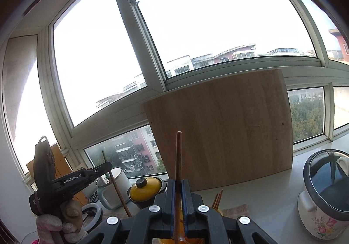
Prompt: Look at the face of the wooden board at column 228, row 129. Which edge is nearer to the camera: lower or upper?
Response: upper

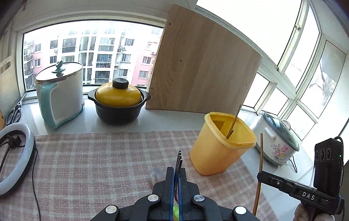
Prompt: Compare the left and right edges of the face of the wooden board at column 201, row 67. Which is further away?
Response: right

